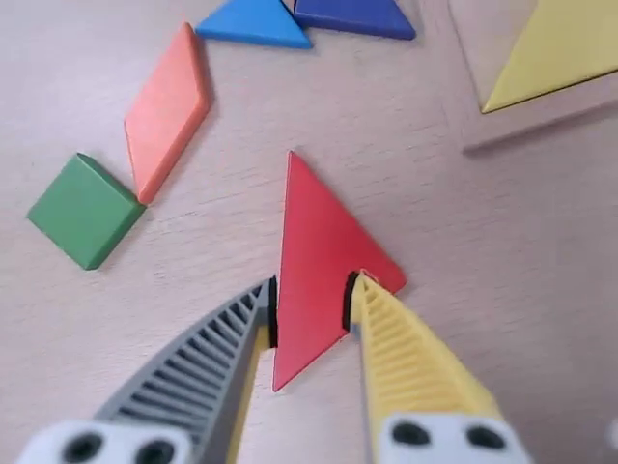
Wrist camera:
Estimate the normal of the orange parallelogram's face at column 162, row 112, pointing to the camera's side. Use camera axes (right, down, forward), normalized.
[-0.12, -0.03, -0.99]
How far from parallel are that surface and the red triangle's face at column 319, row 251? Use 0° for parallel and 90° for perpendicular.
2°
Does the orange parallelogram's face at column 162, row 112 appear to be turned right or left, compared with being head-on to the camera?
left
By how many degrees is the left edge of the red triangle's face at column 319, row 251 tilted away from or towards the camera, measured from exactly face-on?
away from the camera by 5°
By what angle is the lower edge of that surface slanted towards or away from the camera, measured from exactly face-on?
away from the camera by 3°
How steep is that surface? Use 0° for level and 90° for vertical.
1°
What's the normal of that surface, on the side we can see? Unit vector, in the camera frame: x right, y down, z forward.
[-0.11, 0.01, -0.99]
